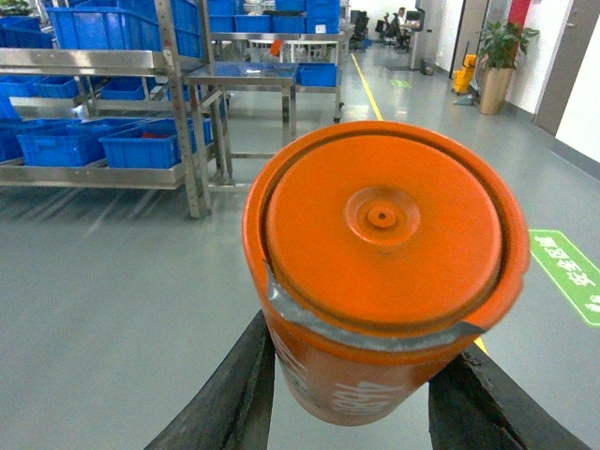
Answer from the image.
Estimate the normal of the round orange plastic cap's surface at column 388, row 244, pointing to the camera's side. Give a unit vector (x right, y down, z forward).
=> x=-0.04, y=-0.28, z=-0.96
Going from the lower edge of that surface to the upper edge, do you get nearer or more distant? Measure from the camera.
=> More distant.
